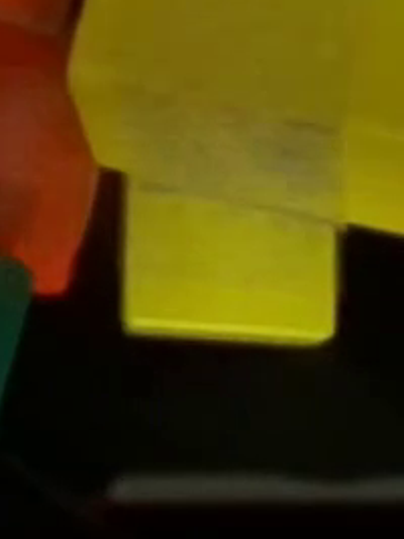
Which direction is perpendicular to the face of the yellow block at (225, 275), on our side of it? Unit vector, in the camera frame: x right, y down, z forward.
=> [0.01, 0.46, -0.89]
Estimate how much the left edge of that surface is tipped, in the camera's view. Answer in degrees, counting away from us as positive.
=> -1
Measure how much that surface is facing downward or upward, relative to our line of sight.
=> 28° down
